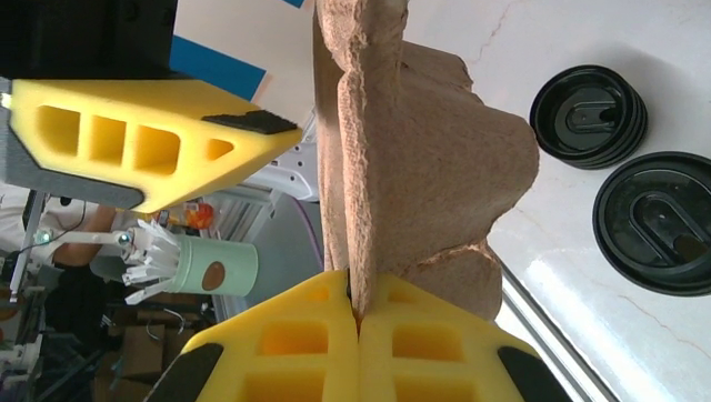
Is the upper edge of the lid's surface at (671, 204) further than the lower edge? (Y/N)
Y
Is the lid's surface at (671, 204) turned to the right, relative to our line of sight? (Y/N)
N
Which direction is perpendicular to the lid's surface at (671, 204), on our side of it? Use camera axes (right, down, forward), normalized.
[-0.77, -0.17, -0.61]
